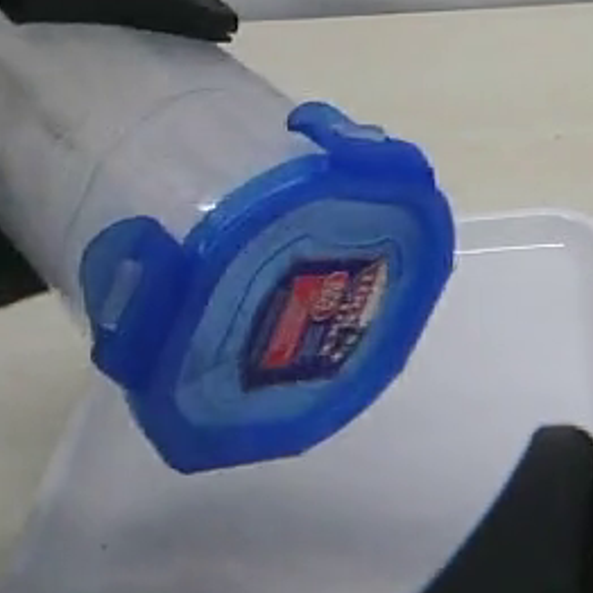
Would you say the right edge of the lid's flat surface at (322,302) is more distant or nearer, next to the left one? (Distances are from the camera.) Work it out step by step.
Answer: Normal (right, down, forward): [0.47, 0.56, -0.68]
Result: More distant
